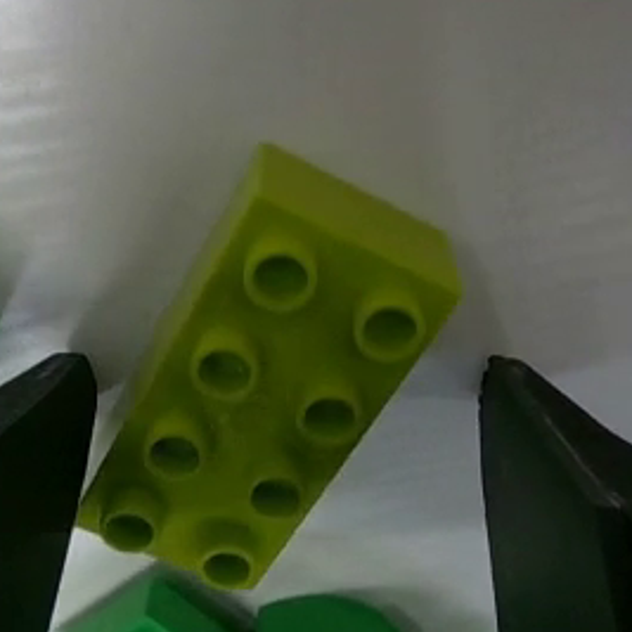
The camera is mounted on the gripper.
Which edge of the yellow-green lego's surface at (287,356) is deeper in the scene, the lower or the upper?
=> The lower edge
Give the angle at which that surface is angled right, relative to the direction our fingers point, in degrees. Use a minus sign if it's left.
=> -1
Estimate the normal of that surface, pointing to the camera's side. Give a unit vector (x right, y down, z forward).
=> x=-0.02, y=0.46, z=-0.89
